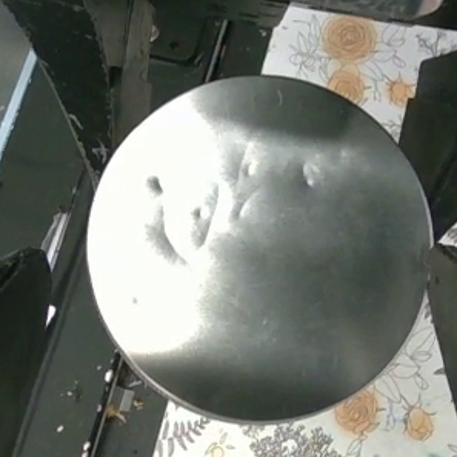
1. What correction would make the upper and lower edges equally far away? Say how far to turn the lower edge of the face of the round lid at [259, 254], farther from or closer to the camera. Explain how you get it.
Normal (right, down, forward): (0.01, -0.12, -0.99)
Result: Turn it 5 degrees farther from the camera.
